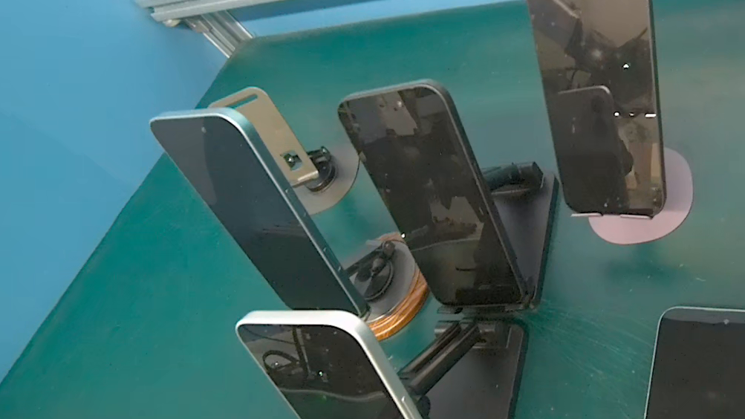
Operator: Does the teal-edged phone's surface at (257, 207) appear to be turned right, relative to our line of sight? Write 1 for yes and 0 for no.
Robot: 0
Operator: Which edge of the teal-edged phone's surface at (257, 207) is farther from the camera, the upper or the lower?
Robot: The lower edge
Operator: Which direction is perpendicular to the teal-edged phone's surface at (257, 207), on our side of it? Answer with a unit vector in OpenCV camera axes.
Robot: (-0.55, 0.56, -0.61)
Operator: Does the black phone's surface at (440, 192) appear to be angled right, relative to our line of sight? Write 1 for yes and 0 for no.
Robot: 0
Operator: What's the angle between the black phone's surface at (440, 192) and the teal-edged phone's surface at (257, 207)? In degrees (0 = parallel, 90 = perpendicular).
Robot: 6°
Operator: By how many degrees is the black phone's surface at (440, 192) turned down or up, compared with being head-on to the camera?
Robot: Down by 35°
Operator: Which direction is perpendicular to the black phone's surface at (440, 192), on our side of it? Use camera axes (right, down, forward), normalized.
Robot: (-0.47, 0.55, -0.69)
